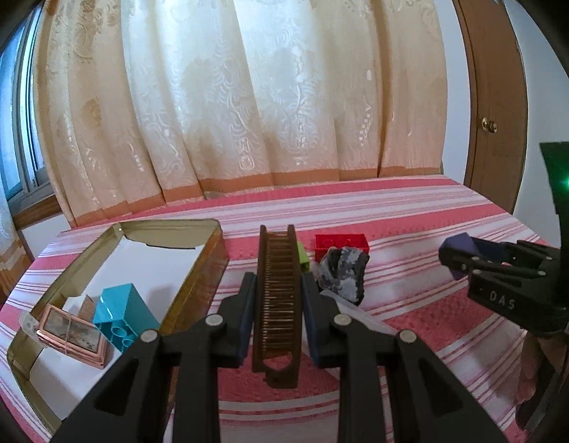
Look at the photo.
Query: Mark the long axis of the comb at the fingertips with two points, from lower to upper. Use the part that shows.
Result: <277, 388> and <279, 225>
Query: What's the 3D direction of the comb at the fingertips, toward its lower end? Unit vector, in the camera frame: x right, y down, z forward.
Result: (0.01, 0.72, -0.70)
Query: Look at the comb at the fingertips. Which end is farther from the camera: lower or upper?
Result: upper
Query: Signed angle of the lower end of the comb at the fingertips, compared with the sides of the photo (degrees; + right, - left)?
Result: -1
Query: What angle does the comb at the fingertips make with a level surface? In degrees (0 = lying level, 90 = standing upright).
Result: 16 degrees
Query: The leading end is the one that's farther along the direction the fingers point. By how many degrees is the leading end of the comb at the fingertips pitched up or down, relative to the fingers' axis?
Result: 31 degrees up
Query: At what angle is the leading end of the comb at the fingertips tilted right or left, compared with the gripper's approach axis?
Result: 1 degree right
